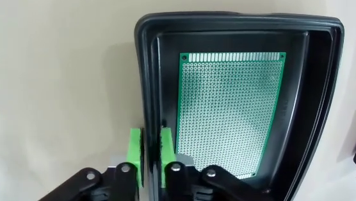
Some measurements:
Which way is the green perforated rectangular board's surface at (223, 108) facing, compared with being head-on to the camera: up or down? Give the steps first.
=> Normal (right, down, forward): x=0.21, y=0.48, z=-0.85
Result: Down
